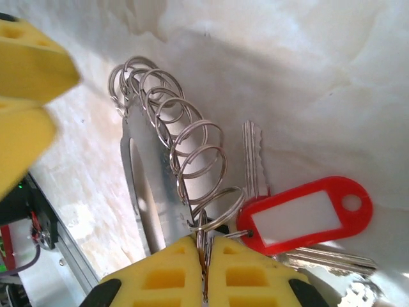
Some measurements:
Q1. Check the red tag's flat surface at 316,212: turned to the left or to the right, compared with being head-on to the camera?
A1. Left.

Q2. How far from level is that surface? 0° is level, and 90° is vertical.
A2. 6°.

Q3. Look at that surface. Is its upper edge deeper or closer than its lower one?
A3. Closer.

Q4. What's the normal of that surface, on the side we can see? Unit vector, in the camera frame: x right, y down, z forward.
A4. (-0.60, 0.15, -0.79)

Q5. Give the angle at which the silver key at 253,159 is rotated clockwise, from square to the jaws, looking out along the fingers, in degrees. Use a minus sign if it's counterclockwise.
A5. -7

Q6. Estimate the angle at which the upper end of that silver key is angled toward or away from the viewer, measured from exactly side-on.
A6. Toward by 10°.

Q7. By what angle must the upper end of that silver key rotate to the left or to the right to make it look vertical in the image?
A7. Turn it right by 5°.

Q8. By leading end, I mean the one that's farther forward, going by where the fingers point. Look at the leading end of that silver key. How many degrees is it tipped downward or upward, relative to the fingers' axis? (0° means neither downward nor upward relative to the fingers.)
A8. Up by 72°.

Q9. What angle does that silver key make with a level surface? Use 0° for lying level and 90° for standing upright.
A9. 1°.

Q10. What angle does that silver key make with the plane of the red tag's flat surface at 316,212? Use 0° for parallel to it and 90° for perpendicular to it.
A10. 2°.

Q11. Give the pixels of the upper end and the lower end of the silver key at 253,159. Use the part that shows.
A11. 249,120 and 256,198

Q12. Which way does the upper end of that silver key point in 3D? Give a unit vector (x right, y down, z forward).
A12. (-0.12, -0.98, -0.13)

